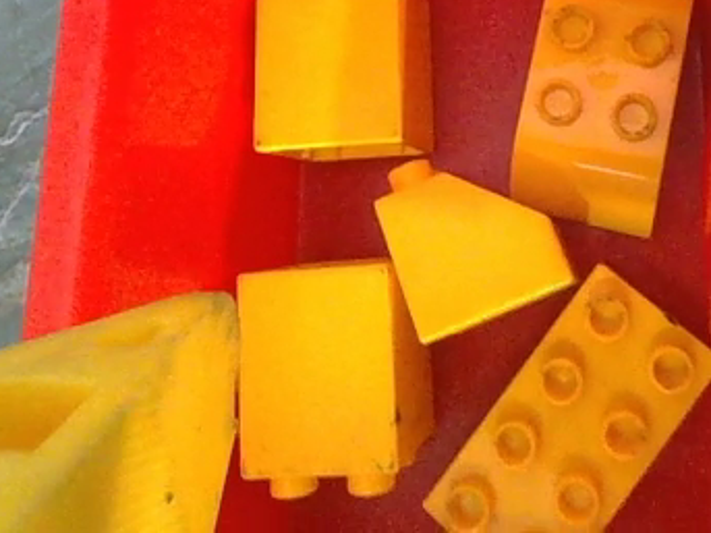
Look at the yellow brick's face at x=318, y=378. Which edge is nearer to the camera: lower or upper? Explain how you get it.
Normal (right, down, forward): x=-0.29, y=0.08, z=-0.95
Result: upper

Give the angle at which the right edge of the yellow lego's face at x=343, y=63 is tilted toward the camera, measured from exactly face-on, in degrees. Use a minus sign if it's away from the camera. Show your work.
Normal (right, down, forward): x=-0.23, y=0.02, z=-0.97
Result: 15

